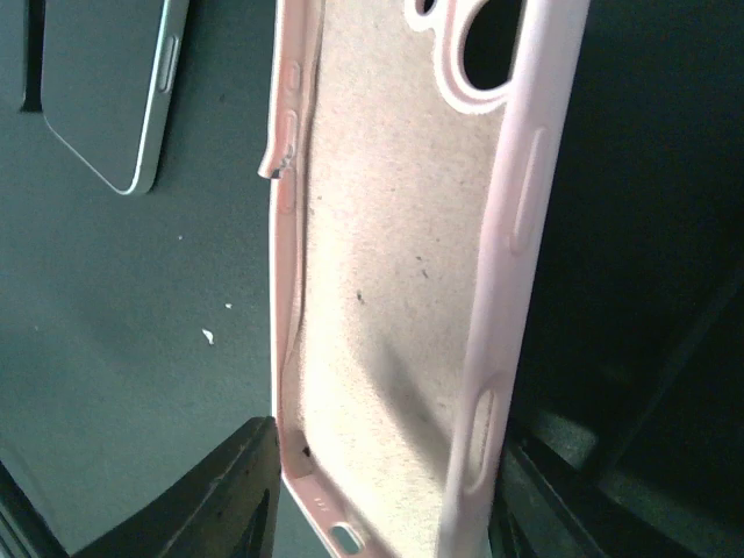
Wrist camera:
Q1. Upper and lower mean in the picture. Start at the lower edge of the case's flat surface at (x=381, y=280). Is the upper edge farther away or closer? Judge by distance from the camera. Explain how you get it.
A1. Normal (right, down, forward): [-0.68, 0.12, -0.72]
Result: Closer

